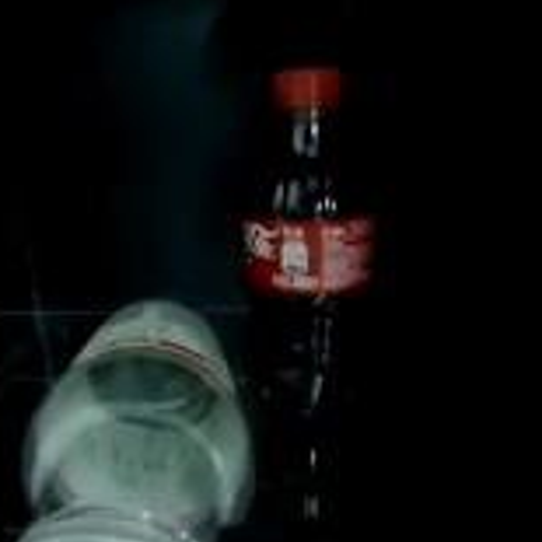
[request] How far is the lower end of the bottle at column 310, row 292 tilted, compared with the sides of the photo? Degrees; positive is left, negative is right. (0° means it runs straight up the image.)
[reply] 0
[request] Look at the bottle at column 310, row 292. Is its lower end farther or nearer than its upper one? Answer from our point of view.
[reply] farther
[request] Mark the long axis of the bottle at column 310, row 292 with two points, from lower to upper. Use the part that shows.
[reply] column 300, row 518 and column 304, row 67
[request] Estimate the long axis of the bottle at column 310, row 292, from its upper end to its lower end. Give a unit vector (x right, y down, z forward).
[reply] x=0.02, y=0.97, z=0.23
